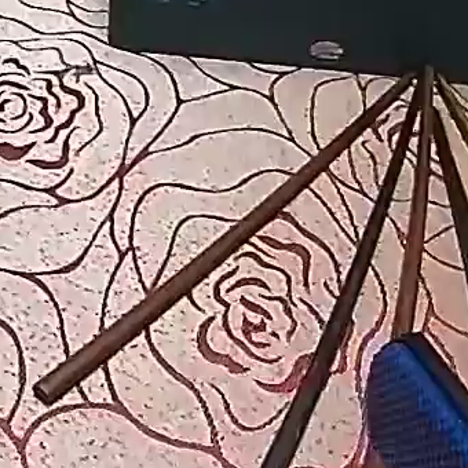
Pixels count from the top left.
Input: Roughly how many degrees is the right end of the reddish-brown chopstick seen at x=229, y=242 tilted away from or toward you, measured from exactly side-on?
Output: Away by 46°
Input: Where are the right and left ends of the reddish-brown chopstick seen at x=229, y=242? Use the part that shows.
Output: x=410, y=77 and x=38, y=397
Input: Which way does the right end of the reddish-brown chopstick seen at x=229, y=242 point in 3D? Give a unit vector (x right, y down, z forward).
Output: x=0.57, y=-0.48, z=0.67
